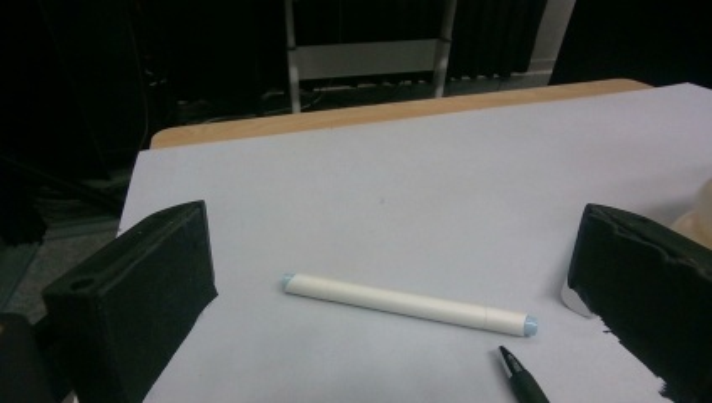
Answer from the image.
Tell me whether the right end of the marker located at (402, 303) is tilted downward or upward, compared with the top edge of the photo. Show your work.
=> Ends: right (536, 327); left (282, 282)
Result: Down.
